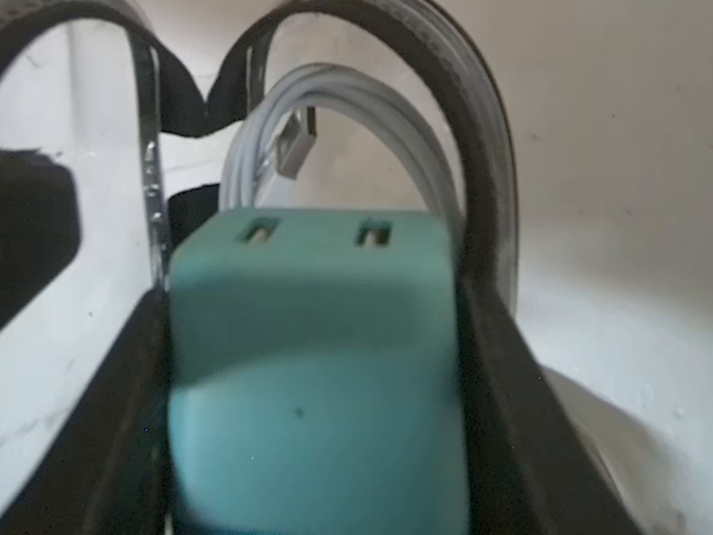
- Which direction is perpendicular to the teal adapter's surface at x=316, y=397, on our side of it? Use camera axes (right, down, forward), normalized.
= (-0.02, 0.29, -0.96)
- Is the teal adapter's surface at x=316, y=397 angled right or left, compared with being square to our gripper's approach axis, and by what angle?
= 7° left
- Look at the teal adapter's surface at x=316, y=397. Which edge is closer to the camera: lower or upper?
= upper
